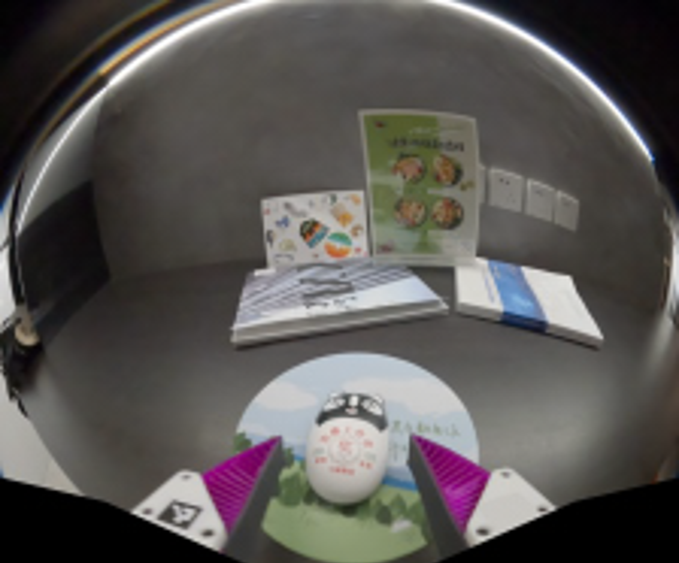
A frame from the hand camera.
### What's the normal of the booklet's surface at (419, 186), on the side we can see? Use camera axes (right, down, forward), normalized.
(-0.13, 0.41, -0.90)

